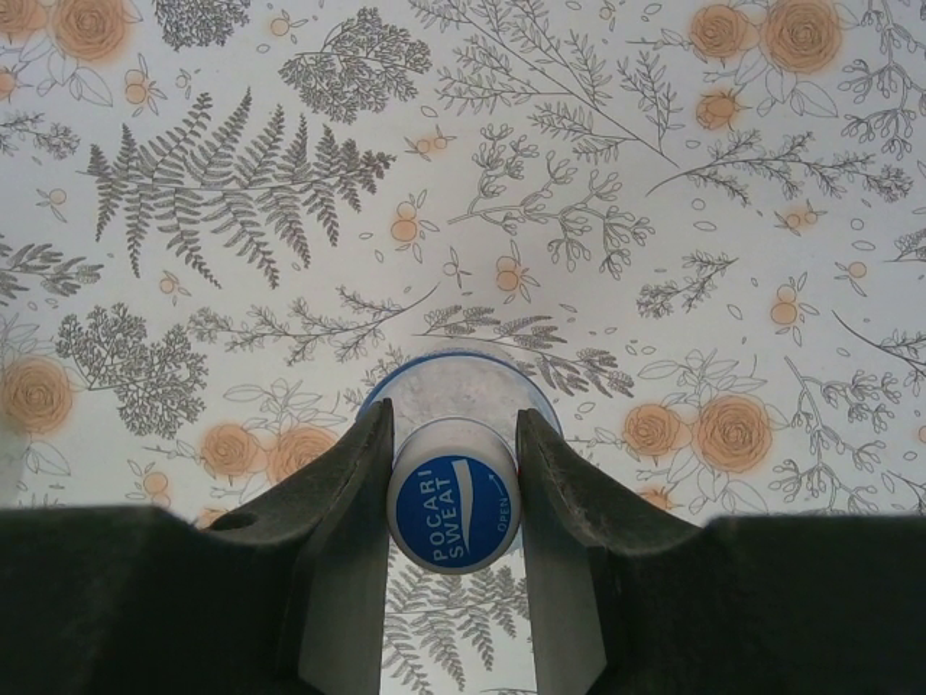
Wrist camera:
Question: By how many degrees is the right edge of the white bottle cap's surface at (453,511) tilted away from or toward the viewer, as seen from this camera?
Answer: 0 degrees.

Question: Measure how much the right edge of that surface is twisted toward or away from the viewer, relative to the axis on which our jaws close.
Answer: 2 degrees away from the viewer.

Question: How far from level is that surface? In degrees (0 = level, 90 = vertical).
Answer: 4 degrees.

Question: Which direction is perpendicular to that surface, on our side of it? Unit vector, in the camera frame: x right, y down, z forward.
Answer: (0.02, -0.02, -1.00)

